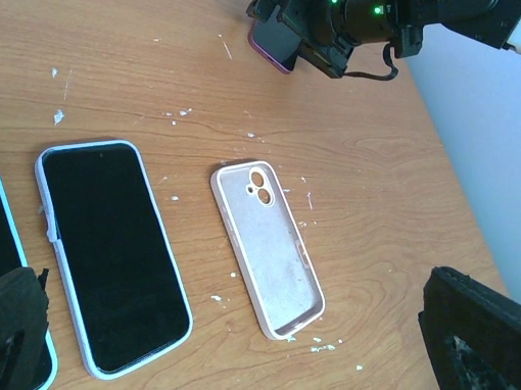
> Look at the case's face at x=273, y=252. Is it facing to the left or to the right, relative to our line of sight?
right
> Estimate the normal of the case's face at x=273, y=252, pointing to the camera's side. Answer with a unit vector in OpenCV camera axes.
(0.65, -0.33, -0.68)
